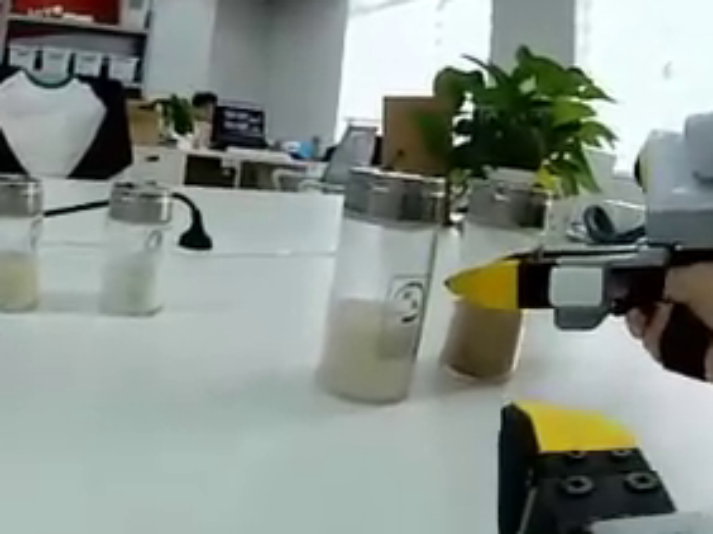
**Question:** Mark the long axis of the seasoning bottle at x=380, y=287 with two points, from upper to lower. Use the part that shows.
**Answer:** x=399, y=172 and x=355, y=401

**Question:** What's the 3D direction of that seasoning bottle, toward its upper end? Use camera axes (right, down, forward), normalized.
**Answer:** x=0.16, y=-0.97, z=-0.20

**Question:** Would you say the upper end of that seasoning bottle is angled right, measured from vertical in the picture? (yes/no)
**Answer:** Yes.

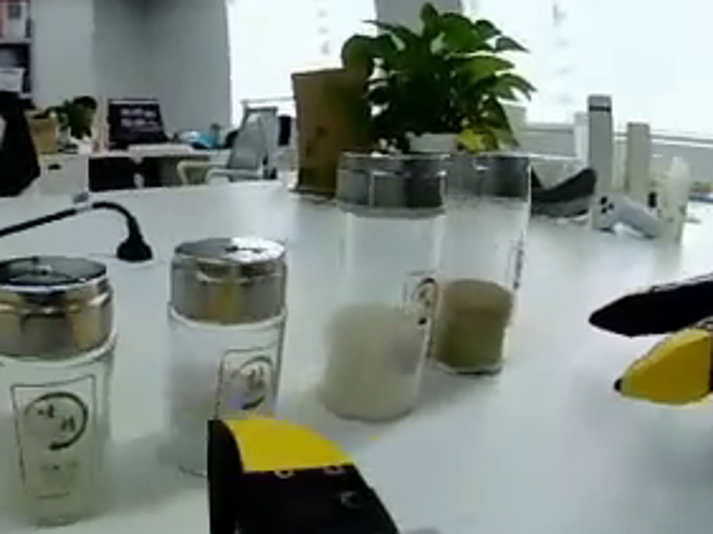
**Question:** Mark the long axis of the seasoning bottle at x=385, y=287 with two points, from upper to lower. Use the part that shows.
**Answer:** x=393, y=154 and x=364, y=419

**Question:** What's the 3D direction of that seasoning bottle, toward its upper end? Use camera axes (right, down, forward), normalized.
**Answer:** x=0.07, y=-0.97, z=-0.23

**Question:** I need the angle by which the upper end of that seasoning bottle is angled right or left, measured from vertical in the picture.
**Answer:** Right by 6 degrees.

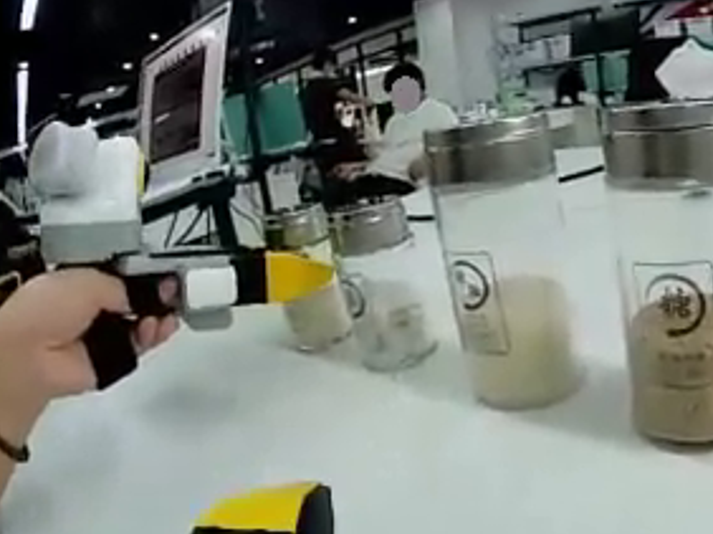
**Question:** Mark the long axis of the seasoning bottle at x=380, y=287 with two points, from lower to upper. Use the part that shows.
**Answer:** x=398, y=369 and x=365, y=203

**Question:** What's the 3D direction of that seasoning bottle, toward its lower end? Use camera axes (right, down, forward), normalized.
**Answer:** x=0.19, y=0.95, z=0.25

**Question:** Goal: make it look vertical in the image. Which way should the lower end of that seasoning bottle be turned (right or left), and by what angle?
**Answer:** Turn it left by 11 degrees.

